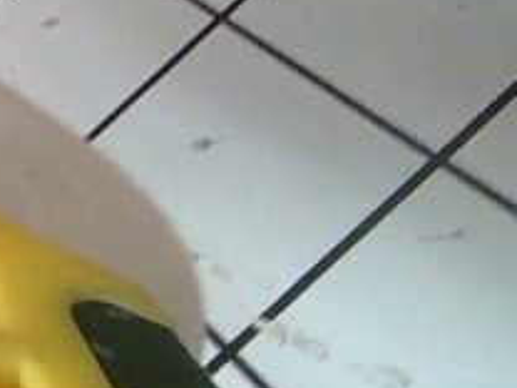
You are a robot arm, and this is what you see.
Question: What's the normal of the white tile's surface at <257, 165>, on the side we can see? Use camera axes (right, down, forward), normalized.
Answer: [-0.25, -0.44, -0.86]

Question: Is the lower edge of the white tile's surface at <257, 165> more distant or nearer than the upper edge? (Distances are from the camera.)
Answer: nearer

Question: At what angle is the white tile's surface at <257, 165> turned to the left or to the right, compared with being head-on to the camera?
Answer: 17 degrees left

